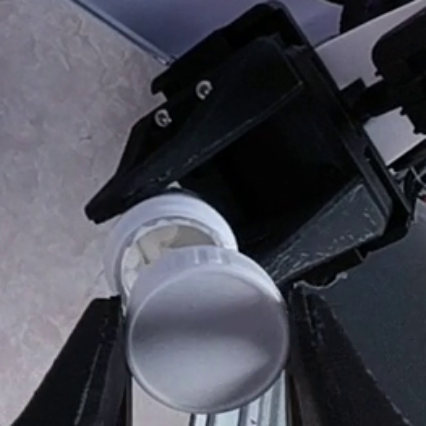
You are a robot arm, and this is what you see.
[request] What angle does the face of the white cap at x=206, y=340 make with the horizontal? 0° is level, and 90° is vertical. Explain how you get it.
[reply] Normal (right, down, forward): [0.07, 0.20, -0.98]
Up: [0.59, -0.44, -0.67]
Result: 53 degrees
